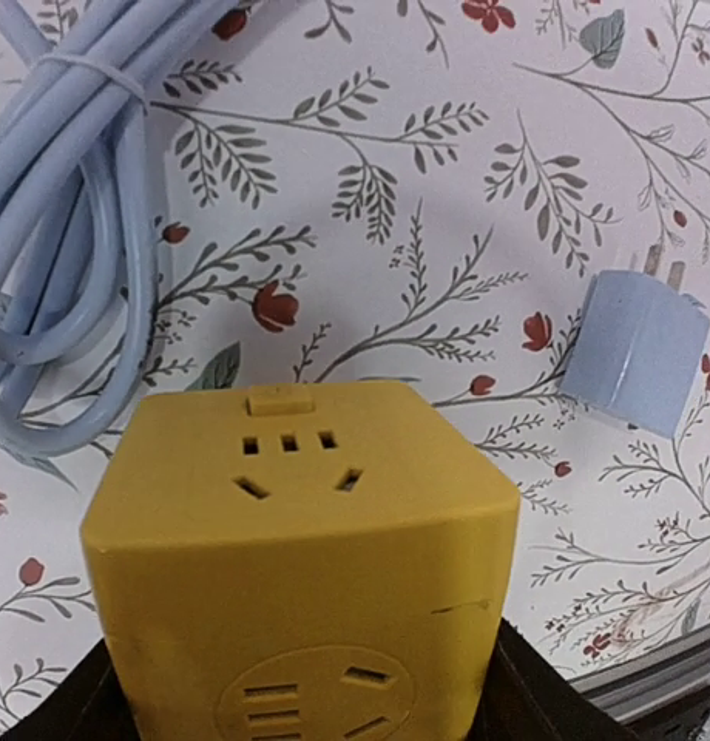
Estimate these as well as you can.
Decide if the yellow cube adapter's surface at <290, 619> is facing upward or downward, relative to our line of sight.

downward

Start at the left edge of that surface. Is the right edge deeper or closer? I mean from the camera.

deeper

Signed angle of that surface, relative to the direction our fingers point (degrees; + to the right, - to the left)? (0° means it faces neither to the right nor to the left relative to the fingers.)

8

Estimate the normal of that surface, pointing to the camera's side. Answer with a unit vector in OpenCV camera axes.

[0.23, 0.21, -0.95]

